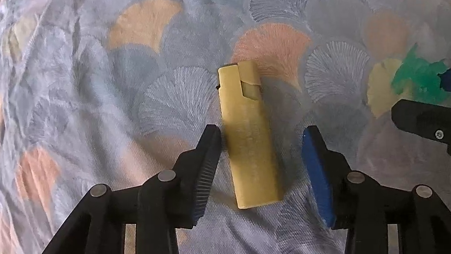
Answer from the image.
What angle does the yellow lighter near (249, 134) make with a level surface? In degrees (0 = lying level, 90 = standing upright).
1°.

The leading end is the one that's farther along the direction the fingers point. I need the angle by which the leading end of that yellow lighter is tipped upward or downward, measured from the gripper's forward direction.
52° up.

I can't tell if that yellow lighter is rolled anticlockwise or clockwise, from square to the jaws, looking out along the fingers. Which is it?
Anticlockwise.

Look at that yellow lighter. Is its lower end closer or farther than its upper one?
Closer.

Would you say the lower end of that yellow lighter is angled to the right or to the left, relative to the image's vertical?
Right.

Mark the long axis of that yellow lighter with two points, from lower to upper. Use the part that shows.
(264, 206) and (235, 61)

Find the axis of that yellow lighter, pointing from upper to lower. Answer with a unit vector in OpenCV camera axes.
x=0.16, y=0.97, z=-0.18

